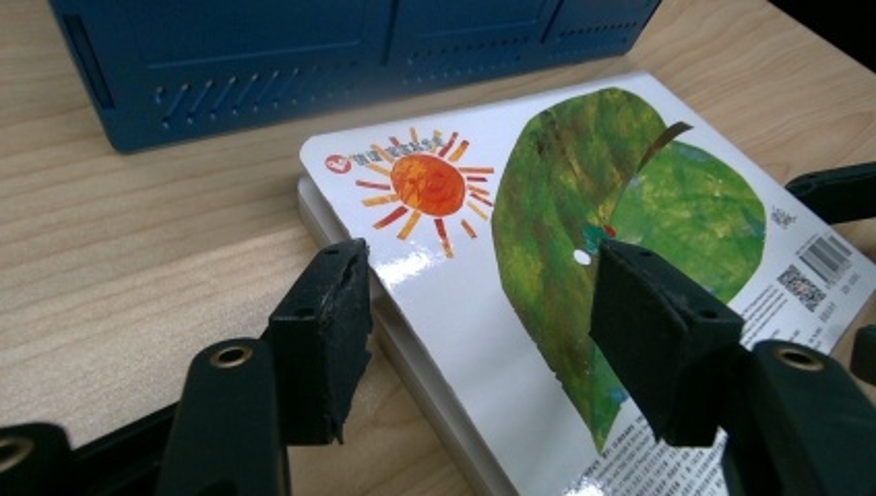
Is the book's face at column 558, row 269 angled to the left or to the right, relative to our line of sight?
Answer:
Right.
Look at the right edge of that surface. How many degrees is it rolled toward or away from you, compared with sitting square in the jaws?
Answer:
14 degrees away.
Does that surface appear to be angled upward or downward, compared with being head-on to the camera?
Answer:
Up.
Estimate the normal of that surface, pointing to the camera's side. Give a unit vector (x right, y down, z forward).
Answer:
x=0.24, y=-0.55, z=-0.80
